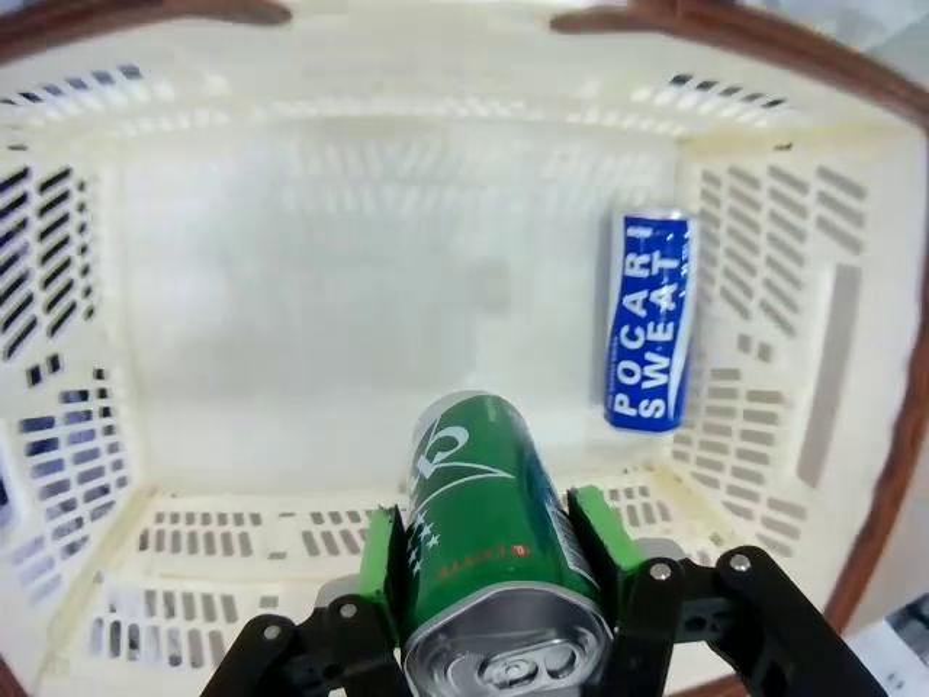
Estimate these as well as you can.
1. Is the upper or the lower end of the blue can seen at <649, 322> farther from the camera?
lower
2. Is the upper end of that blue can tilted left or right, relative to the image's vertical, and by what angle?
5 degrees right
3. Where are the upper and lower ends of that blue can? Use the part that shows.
<656, 213> and <638, 431>
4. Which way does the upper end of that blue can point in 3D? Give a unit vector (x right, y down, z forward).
x=0.00, y=-0.97, z=-0.26
